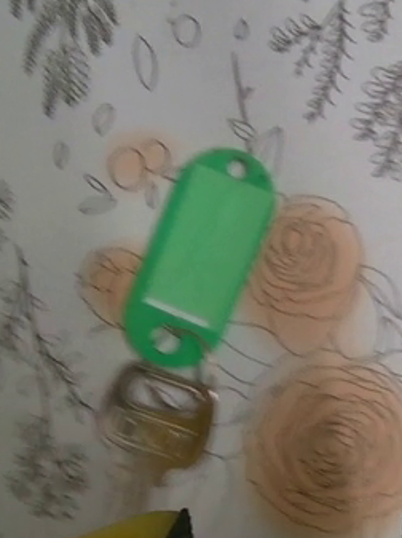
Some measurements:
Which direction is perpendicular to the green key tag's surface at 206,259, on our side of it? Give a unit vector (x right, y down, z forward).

[-0.14, -0.05, -0.99]

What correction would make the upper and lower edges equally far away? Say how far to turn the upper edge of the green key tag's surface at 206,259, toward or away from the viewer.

Turn it toward the viewer by 4°.

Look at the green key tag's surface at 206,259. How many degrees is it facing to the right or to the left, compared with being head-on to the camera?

To the left by 8°.

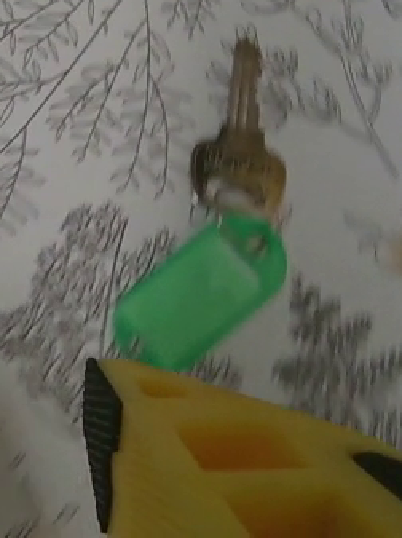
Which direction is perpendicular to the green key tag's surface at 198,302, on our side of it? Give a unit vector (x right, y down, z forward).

[0.35, -0.13, -0.93]

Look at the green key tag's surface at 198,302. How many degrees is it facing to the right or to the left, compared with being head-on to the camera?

To the right by 21°.

